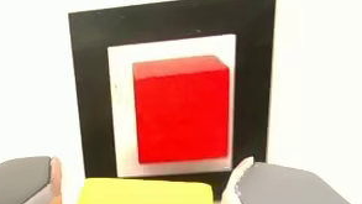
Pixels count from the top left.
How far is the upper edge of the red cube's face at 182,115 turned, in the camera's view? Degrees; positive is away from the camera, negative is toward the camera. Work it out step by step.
Normal (right, down, forward): (0.14, 0.21, -0.97)
Result: -14
